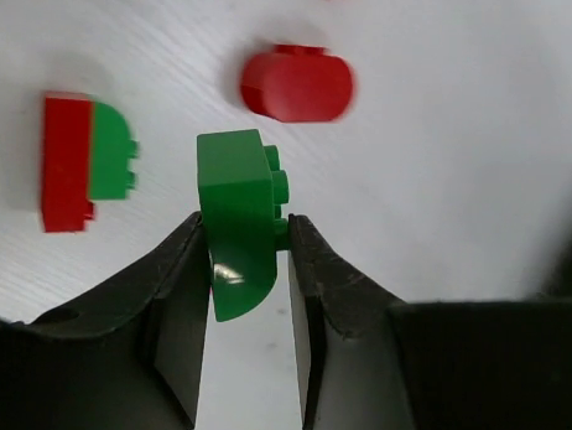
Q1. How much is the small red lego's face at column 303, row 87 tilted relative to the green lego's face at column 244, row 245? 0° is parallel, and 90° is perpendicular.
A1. 23 deg

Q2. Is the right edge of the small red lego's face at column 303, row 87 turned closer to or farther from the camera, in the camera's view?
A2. farther

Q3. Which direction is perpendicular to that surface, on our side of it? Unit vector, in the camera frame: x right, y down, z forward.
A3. [0.50, 0.32, -0.81]

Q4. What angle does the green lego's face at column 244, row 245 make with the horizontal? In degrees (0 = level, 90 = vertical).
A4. 24 deg

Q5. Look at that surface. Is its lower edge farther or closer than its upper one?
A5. farther

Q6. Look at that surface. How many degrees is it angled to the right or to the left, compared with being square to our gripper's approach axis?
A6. right by 8 deg

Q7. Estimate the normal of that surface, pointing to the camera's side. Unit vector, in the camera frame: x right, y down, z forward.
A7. [0.15, 0.52, -0.84]

